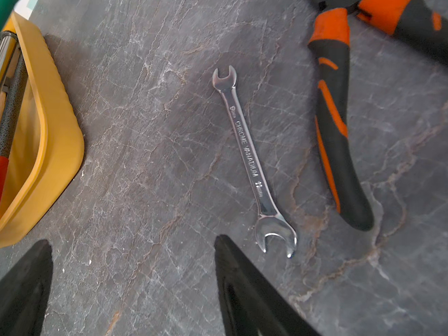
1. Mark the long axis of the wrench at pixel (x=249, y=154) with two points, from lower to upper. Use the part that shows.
(x=282, y=258) and (x=220, y=67)
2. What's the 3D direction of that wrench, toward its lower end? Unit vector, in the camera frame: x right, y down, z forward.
(0.25, 0.96, -0.14)
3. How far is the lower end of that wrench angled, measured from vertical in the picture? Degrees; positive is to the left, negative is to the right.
-18
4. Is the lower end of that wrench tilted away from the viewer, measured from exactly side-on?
nope
